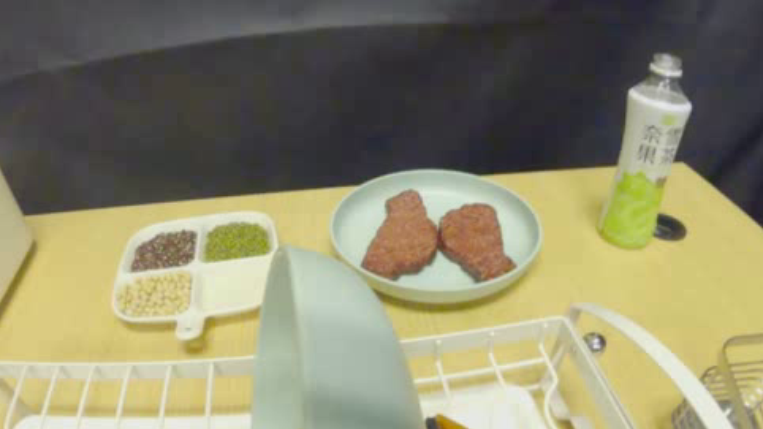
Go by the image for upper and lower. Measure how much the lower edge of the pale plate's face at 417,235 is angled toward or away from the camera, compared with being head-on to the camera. toward by 51°
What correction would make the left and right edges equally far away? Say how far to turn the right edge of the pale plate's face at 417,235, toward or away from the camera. turn it away from the camera by 5°
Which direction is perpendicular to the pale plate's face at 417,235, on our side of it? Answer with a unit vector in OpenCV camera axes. x=-0.10, y=-0.80, z=-0.59
